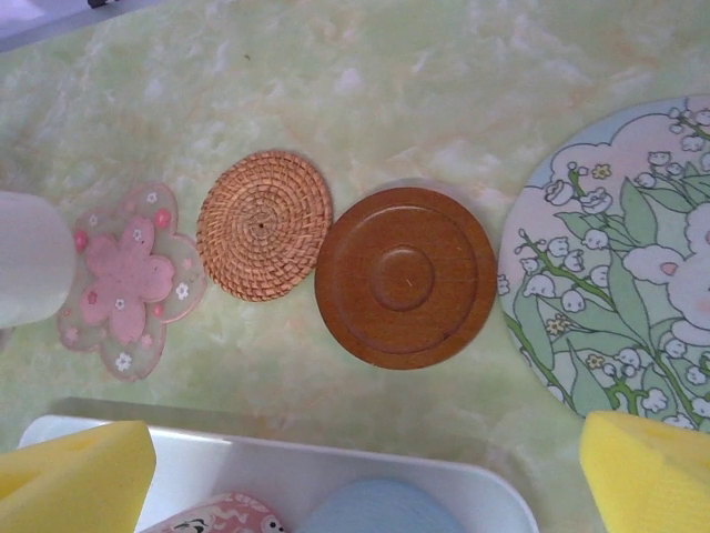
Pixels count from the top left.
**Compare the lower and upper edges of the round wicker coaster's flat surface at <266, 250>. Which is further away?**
Upper.

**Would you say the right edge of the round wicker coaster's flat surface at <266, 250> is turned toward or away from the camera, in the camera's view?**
Toward.

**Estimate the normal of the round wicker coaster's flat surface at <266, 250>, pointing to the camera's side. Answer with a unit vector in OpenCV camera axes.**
(-0.35, -0.17, -0.92)

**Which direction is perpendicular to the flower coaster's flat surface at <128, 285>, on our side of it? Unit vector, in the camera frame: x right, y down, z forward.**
(-0.35, -0.16, -0.92)

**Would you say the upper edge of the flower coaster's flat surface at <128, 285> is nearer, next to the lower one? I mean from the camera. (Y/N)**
N

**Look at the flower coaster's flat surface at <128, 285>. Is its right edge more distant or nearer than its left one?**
Nearer.

